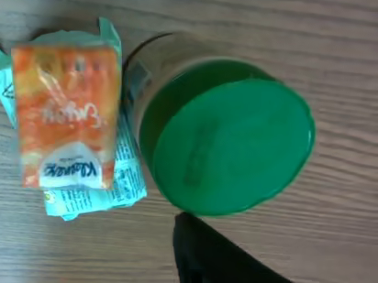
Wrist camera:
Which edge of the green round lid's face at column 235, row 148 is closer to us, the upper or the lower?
The upper edge
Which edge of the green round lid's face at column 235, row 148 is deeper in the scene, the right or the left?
The right edge
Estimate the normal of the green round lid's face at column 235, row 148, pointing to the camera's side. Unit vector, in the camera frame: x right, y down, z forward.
[0.32, 0.49, -0.81]
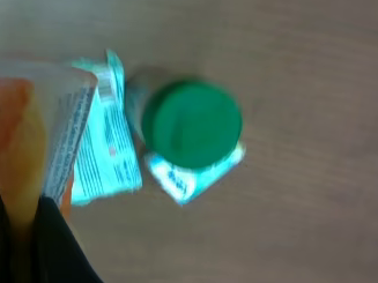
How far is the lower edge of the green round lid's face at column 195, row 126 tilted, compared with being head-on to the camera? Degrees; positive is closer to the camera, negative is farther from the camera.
-17
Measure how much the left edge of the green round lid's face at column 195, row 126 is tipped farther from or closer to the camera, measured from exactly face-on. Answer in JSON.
{"direction": "closer", "degrees": 25}
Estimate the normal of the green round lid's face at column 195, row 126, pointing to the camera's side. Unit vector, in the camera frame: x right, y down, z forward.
[0.40, 0.30, -0.87]
